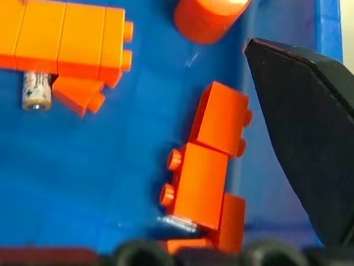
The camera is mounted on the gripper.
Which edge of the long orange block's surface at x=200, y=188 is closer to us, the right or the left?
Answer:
left
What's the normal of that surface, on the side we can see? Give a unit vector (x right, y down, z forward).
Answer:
x=0.26, y=-0.24, z=-0.94
